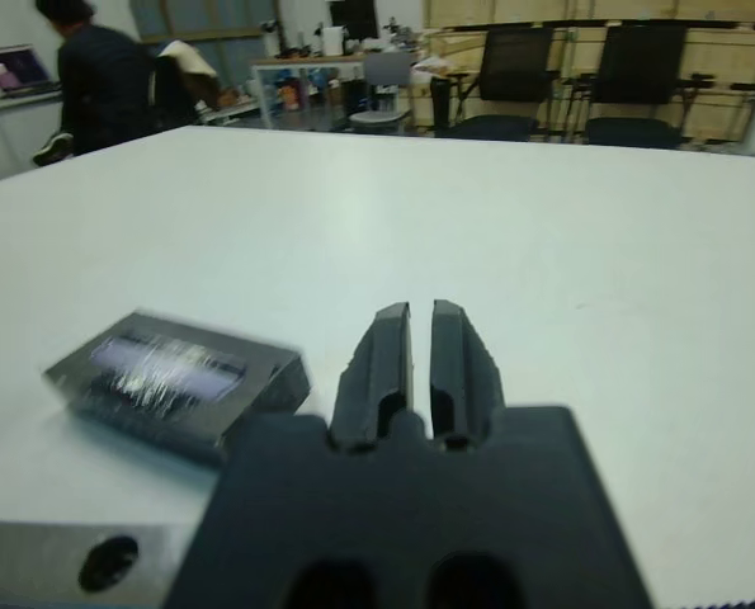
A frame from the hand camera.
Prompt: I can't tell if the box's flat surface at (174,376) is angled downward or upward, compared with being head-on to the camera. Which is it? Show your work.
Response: Normal (right, down, forward): (-0.14, -0.78, -0.61)
Result: Upward

